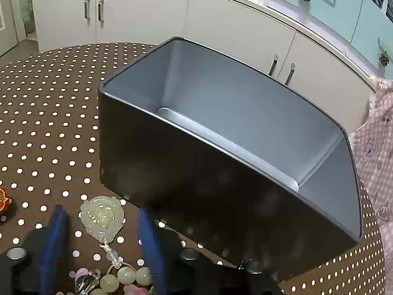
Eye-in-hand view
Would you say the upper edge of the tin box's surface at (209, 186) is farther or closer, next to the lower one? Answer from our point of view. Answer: closer
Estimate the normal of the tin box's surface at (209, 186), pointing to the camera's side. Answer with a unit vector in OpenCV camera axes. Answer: [-0.34, 0.59, -0.73]
